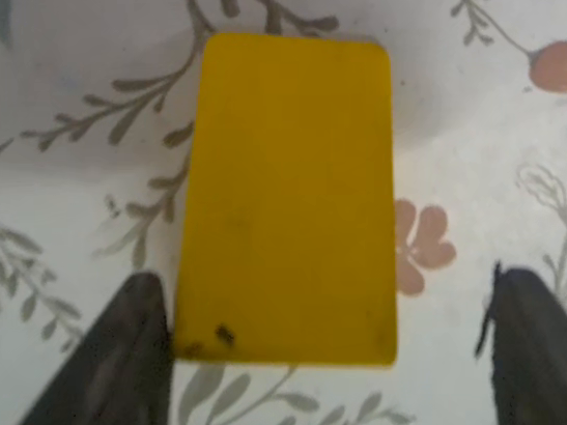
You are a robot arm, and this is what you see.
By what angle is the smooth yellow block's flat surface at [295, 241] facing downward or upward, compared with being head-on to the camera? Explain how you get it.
Normal (right, down, forward): (-0.05, -0.13, -0.99)
Result: 5 deg upward
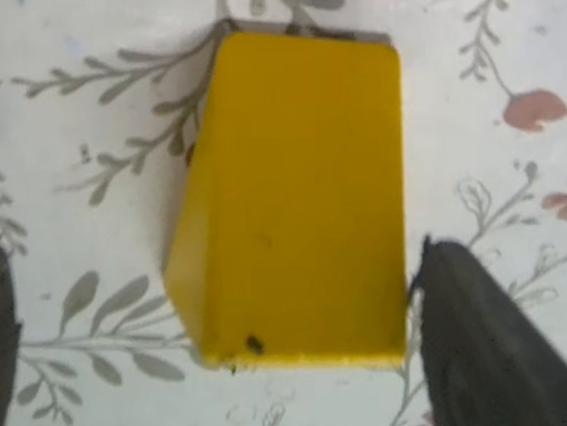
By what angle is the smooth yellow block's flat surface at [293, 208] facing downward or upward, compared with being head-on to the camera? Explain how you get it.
Normal (right, down, forward): (0.24, 0.03, -0.97)
Result: 1 deg downward
